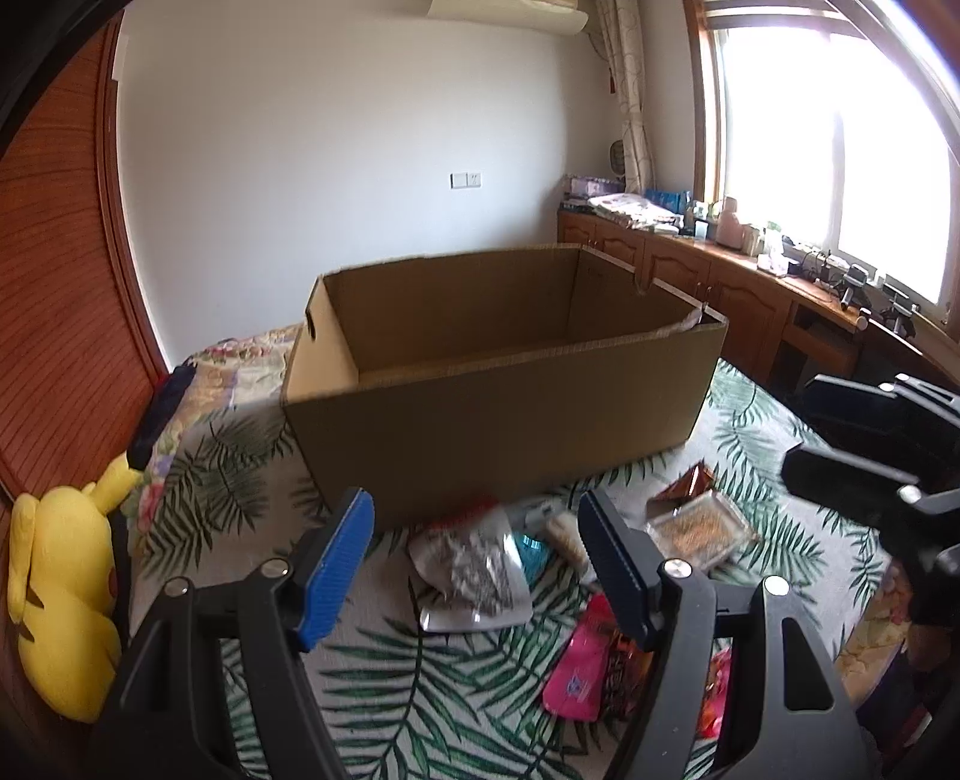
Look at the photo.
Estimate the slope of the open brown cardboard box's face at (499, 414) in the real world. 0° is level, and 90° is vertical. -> 87 degrees.
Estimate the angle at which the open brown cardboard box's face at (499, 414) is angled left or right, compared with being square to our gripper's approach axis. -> 18 degrees right.
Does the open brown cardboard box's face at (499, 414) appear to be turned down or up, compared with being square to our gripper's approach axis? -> Down.
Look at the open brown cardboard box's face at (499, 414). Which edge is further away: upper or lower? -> Lower.
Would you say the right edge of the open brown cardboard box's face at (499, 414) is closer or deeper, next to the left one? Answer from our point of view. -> Deeper.
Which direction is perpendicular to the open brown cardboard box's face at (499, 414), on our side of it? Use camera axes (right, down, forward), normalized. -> (0.31, 0.56, -0.77)
